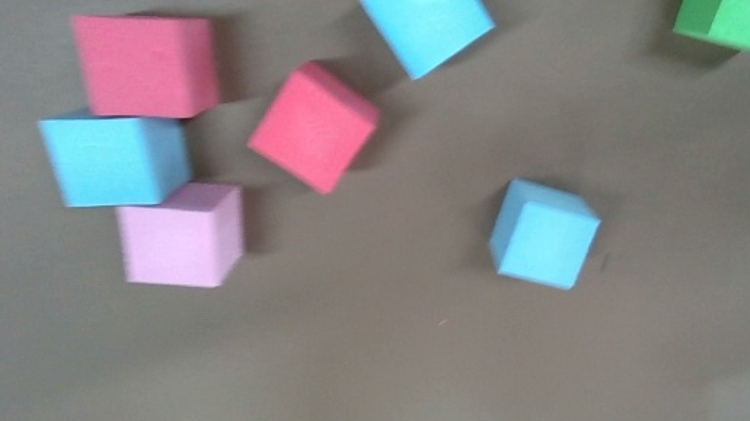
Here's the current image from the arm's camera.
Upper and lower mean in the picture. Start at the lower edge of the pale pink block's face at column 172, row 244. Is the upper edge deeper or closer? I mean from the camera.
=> Closer.
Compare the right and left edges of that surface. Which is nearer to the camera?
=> Right.
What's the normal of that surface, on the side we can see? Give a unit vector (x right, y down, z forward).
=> (-0.09, 0.34, -0.94)
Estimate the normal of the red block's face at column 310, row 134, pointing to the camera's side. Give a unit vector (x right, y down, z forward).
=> (-0.06, 0.33, -0.94)
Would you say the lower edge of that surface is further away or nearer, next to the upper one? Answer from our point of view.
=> Further away.
